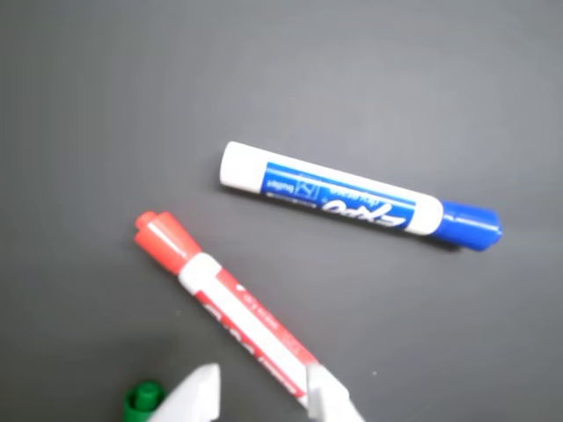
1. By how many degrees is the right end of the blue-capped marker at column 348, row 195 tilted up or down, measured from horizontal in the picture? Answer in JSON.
{"direction": "down", "degrees": 15}
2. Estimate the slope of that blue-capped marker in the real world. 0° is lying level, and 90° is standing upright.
1 degree.
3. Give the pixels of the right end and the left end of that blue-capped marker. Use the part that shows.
column 501, row 236 and column 221, row 162
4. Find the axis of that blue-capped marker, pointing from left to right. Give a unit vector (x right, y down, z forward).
x=0.97, y=0.25, z=0.02
